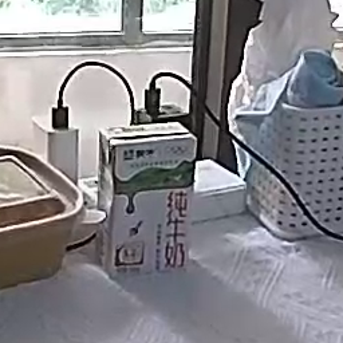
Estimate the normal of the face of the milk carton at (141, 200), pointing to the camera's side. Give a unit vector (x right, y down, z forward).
(0.33, 0.33, -0.89)
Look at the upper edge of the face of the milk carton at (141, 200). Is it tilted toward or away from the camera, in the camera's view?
toward
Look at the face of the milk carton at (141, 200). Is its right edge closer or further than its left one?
further
